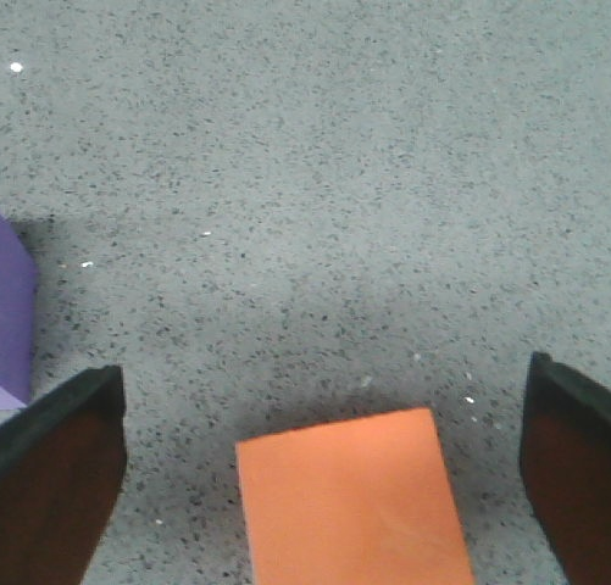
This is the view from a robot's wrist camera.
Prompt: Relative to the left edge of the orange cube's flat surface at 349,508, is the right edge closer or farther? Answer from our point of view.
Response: farther

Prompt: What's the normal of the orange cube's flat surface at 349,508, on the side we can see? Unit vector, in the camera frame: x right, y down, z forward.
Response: [0.10, -0.39, -0.92]

